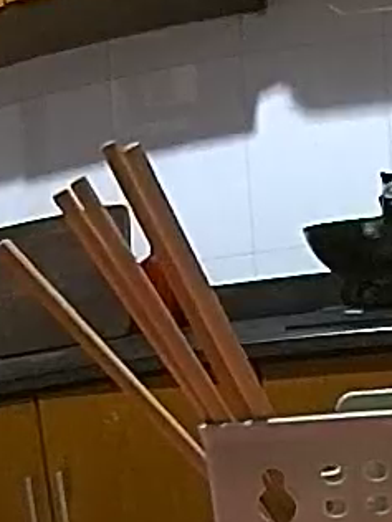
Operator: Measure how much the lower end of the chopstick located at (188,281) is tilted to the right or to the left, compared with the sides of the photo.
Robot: 27° right
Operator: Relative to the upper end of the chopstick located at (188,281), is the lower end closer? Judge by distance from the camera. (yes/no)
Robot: no
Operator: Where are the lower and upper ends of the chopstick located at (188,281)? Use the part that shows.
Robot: (261,422) and (117,141)
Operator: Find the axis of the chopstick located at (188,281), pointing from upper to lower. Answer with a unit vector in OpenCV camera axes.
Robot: [0.44, 0.85, 0.29]
